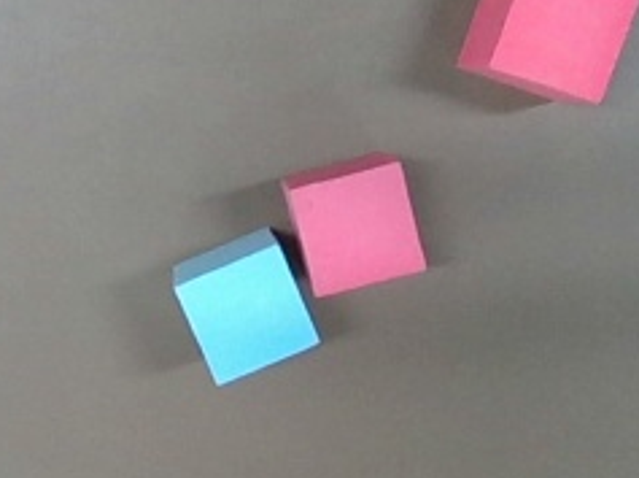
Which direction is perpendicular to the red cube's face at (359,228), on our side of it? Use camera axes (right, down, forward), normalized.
(0.13, 0.15, -0.98)
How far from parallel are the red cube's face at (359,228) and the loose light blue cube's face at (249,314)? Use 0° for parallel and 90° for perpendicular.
1 degree
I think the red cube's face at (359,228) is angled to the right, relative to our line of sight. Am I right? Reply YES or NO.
YES
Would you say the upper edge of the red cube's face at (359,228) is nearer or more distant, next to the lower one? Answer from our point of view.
nearer
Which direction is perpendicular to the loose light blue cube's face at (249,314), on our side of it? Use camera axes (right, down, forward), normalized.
(0.14, 0.16, -0.98)
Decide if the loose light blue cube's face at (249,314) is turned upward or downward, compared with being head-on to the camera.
down
